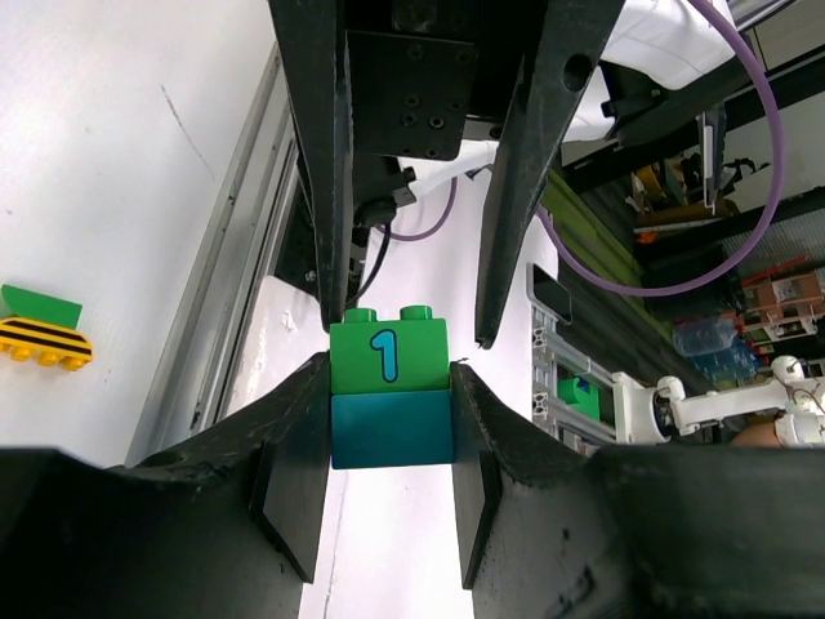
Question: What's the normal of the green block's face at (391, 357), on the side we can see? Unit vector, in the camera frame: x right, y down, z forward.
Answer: [0.04, -0.21, -0.98]

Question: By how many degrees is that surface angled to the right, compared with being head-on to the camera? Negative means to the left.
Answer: 0

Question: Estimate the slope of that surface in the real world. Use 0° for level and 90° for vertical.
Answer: 44°

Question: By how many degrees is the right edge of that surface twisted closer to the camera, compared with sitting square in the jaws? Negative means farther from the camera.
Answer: -2

